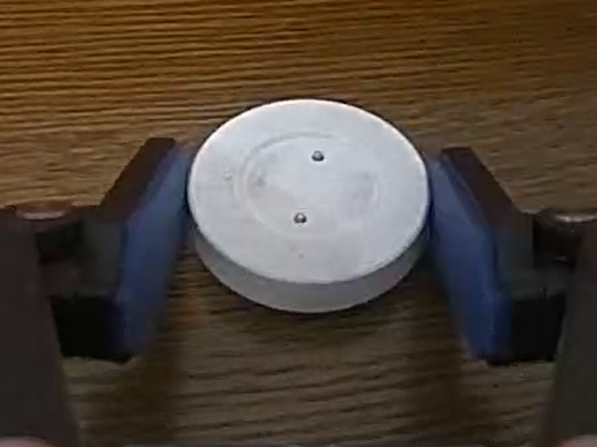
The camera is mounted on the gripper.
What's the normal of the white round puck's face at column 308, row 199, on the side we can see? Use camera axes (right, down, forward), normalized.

(0.01, -0.50, -0.86)

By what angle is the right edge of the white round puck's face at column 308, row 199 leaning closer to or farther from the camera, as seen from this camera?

farther from the camera by 1°

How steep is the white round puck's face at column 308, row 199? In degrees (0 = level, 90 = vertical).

8°

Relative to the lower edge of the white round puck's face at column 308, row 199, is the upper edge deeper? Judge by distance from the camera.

yes

